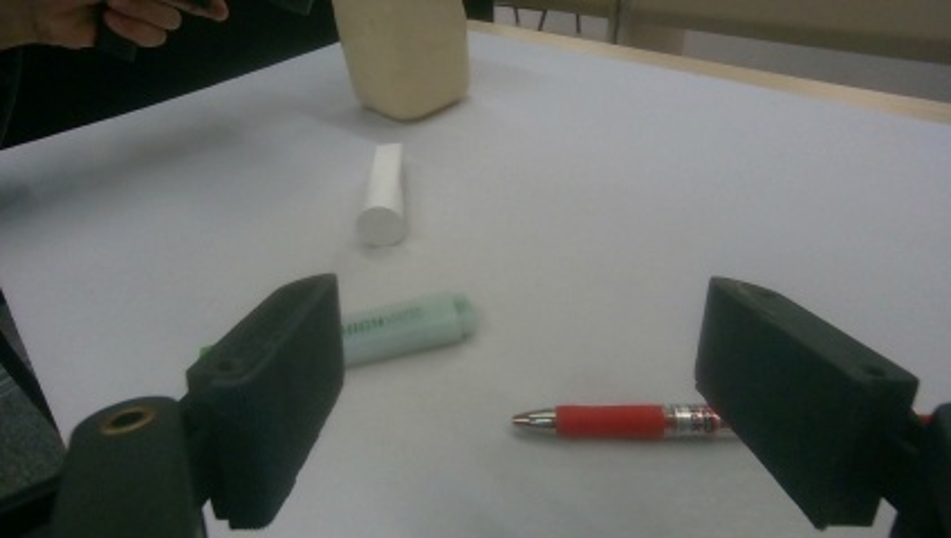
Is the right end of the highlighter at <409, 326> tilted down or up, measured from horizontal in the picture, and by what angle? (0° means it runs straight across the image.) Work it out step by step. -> Ends: right <474, 311>; left <341, 342>
Result: 13° up
